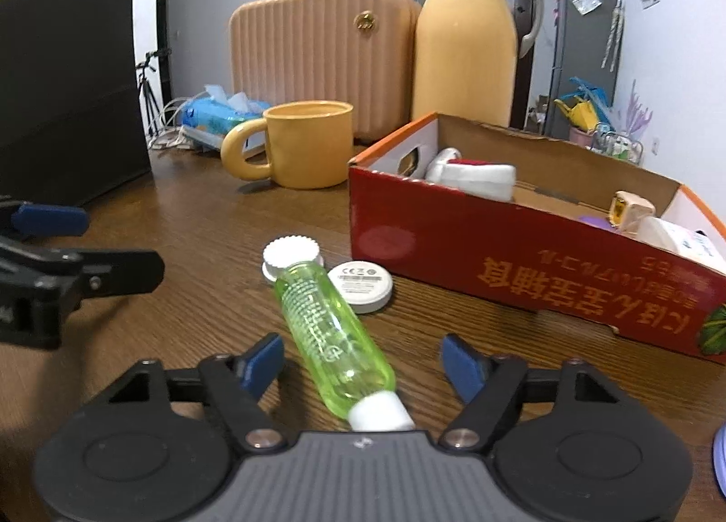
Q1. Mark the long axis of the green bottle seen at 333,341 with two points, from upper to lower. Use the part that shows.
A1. 278,238 and 393,440

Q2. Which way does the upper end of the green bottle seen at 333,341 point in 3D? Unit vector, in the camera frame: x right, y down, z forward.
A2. x=-0.45, y=-0.55, z=0.70

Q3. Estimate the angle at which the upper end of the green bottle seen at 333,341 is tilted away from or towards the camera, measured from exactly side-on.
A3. Away by 41°

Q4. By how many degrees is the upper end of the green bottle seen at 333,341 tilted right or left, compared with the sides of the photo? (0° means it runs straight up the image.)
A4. Left by 30°

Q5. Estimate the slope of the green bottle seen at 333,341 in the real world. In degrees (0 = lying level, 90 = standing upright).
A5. 2°

